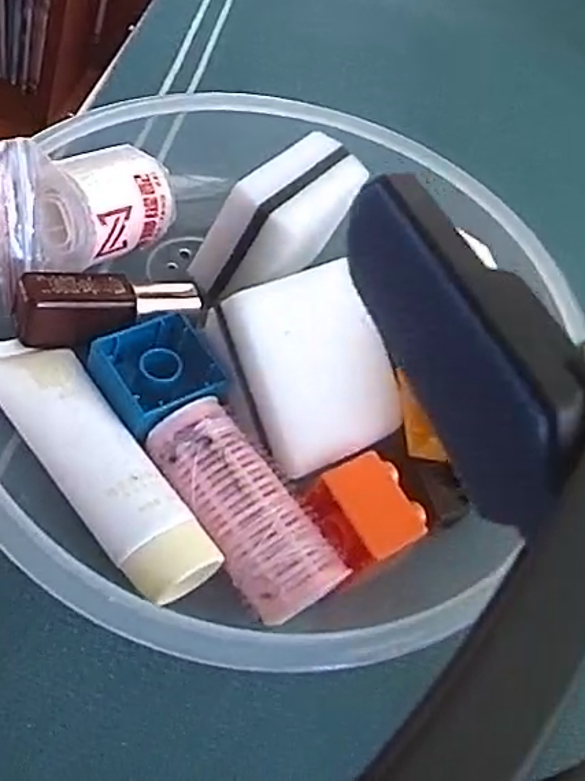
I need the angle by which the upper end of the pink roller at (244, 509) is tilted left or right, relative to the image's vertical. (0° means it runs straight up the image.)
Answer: Left by 36 degrees
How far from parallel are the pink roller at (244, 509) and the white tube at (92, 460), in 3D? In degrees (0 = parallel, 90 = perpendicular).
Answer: 8 degrees
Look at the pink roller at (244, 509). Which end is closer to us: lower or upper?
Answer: The lower end
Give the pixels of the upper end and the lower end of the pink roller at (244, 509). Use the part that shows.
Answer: (175, 412) and (314, 603)
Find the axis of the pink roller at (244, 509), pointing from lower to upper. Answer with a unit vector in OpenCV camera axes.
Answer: [-0.60, -0.76, 0.25]
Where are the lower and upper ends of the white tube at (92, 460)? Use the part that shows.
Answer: (189, 592) and (0, 323)
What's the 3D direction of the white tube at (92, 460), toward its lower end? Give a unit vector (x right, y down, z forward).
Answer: [0.64, 0.69, -0.35]
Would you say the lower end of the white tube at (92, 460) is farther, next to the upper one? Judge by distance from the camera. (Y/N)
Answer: N
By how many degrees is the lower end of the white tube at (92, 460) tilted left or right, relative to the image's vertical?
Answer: Right by 35 degrees
